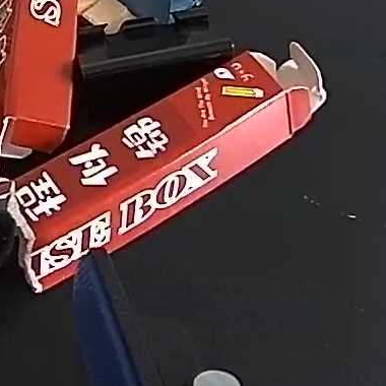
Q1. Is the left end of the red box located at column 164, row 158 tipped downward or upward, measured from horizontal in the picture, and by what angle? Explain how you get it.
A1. Ends: left column 9, row 246; right column 314, row 63
Result: Down by 31°.

